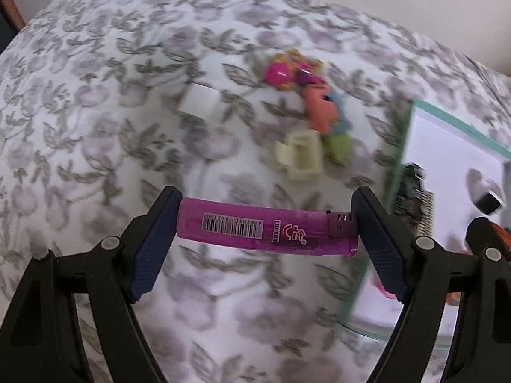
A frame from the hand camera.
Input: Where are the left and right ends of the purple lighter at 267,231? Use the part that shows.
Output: 177,216 and 358,237
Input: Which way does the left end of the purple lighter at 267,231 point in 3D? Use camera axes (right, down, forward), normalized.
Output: [-0.99, -0.11, 0.13]
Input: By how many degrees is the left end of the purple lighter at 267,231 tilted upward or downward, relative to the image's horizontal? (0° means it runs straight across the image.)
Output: up by 6°
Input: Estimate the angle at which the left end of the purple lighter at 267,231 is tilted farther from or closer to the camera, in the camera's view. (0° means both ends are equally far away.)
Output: farther by 5°
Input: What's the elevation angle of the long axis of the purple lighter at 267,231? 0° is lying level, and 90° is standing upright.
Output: 6°
